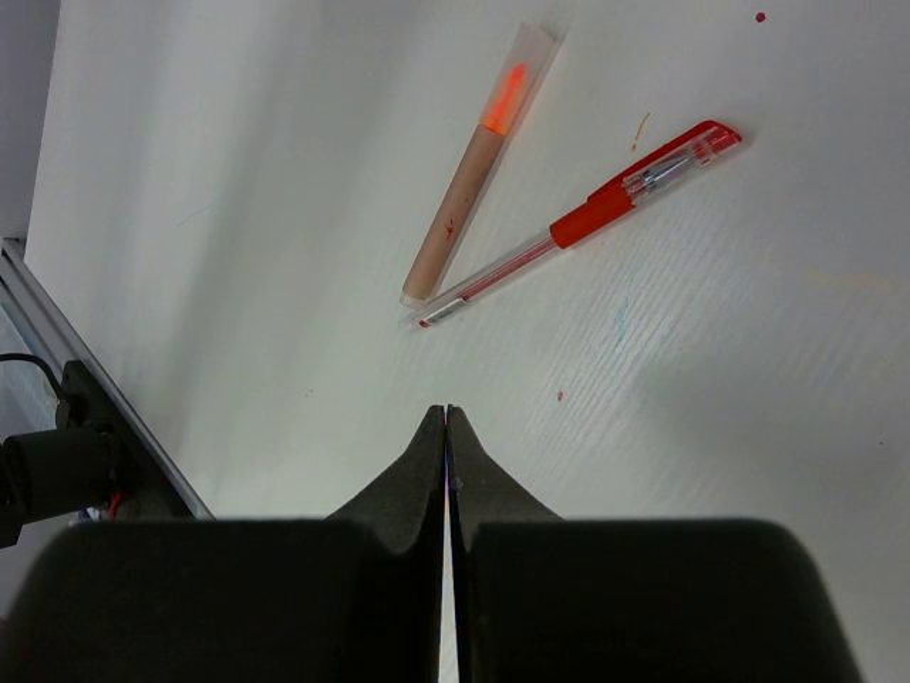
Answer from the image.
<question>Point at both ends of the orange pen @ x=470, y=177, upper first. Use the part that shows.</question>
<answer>x=543, y=30 and x=407, y=306</answer>
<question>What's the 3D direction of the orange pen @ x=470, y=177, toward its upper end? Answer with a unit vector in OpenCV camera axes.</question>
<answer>[0.45, -0.84, -0.30]</answer>
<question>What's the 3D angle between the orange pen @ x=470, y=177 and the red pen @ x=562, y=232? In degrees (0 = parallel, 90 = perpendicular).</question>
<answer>34°</answer>
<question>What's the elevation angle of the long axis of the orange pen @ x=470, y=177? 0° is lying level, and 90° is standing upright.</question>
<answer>3°</answer>
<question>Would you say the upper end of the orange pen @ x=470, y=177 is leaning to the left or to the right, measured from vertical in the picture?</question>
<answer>Right</answer>
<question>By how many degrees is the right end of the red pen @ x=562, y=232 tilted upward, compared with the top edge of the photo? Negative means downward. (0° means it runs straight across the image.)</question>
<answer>32</answer>
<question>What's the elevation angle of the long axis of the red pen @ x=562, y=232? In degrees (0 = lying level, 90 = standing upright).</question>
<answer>3°</answer>
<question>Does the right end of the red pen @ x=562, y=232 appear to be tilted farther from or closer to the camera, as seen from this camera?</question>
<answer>Closer</answer>
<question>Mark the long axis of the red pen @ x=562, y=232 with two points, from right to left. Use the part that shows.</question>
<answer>x=734, y=125 and x=415, y=324</answer>
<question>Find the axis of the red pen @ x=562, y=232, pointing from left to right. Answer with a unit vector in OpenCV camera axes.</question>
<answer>[0.70, -0.40, -0.60]</answer>
